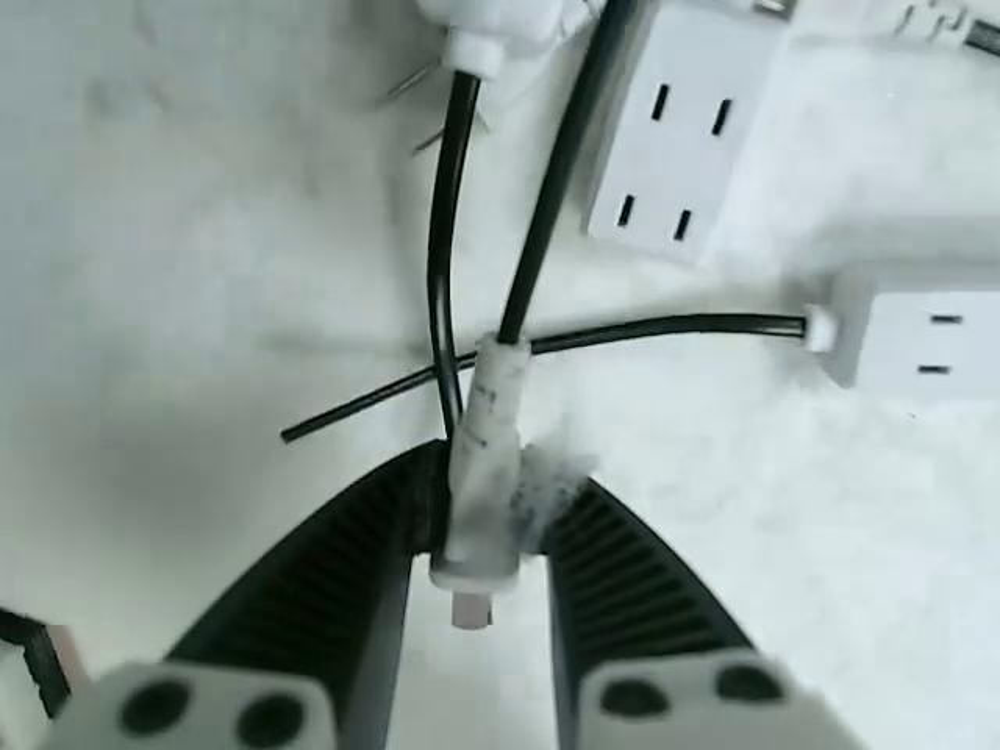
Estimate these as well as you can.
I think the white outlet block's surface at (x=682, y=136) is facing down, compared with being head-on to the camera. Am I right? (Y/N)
Y
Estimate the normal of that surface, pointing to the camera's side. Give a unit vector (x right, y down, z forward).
[-0.16, 0.45, -0.88]
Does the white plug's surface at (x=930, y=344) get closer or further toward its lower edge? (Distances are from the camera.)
Further.
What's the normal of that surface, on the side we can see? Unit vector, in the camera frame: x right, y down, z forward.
[-0.09, 0.41, -0.91]
